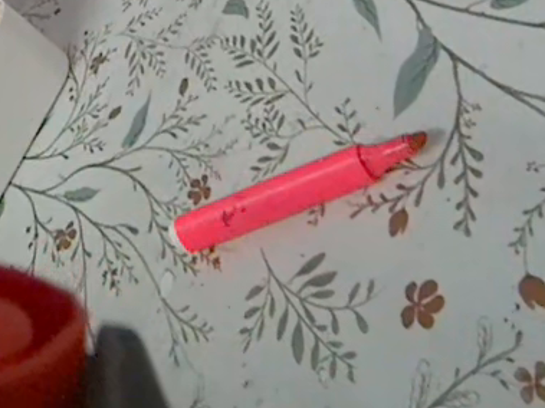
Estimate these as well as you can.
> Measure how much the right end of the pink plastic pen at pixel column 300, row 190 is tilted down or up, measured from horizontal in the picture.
up by 22°
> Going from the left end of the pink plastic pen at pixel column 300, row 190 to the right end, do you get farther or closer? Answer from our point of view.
closer
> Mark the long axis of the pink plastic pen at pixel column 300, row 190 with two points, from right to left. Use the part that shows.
column 429, row 138 and column 175, row 239
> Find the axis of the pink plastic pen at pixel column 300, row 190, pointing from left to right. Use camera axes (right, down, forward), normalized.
[0.82, -0.33, -0.46]
